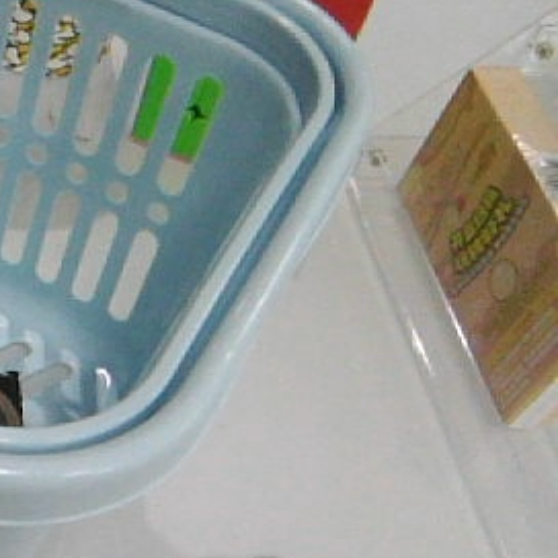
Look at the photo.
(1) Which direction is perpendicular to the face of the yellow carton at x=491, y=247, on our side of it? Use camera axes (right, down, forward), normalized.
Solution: x=-0.90, y=-0.04, z=-0.43
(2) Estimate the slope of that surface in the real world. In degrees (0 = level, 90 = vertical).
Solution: 89°
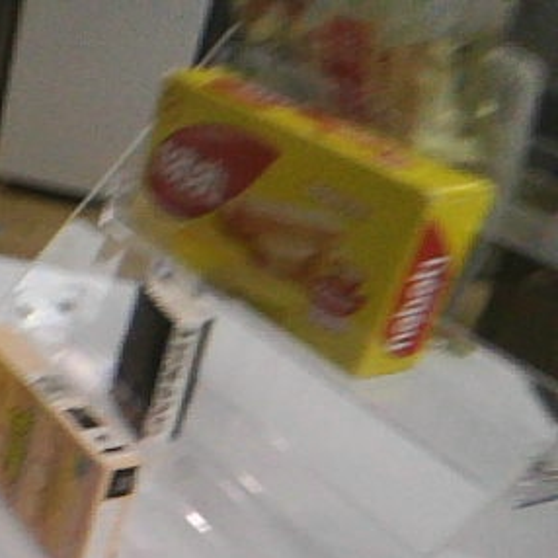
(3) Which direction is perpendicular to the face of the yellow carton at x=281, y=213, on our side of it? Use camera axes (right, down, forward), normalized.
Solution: x=-0.71, y=0.05, z=-0.71
